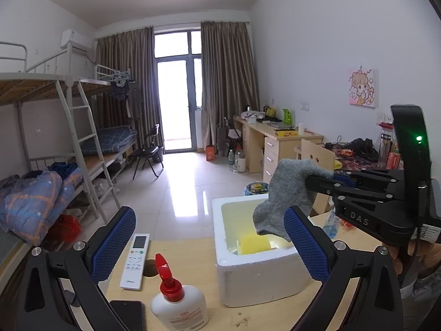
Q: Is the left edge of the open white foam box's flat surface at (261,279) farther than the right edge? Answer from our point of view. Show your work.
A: Normal (right, down, forward): [0.10, 0.36, -0.93]
Result: nope
